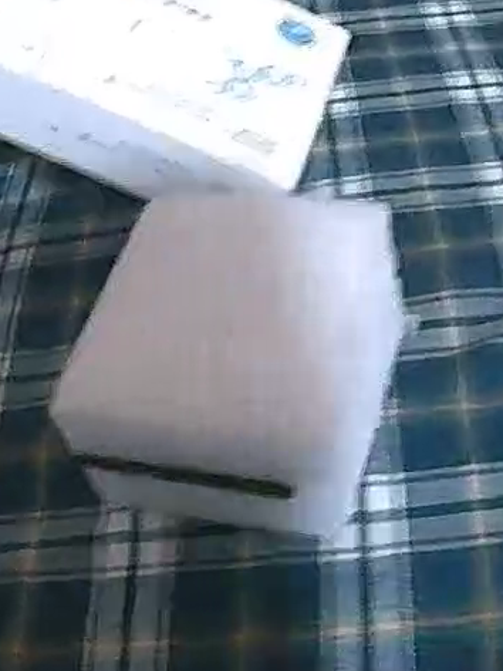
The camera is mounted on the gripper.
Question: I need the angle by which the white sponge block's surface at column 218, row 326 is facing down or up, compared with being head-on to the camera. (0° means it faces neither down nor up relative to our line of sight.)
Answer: up by 39°

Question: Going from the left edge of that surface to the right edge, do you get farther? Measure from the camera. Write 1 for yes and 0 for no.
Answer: 0

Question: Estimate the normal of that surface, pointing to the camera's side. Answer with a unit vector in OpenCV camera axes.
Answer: (-0.14, -0.61, -0.78)

